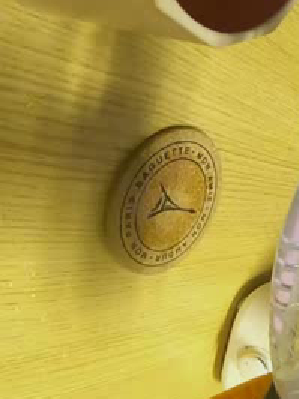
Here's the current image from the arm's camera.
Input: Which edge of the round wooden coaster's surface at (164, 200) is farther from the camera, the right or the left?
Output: The right edge
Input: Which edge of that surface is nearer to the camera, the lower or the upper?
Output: The upper edge
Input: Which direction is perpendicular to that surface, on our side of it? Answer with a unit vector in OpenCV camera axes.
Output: x=0.67, y=0.18, z=-0.72
